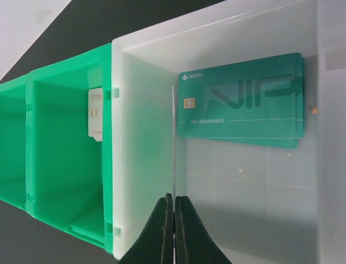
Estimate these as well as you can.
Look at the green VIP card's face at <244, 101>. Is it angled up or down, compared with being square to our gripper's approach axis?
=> Up
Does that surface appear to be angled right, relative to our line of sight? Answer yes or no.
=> No
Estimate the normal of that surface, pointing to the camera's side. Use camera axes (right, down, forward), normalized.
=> [-0.54, 0.03, -0.84]
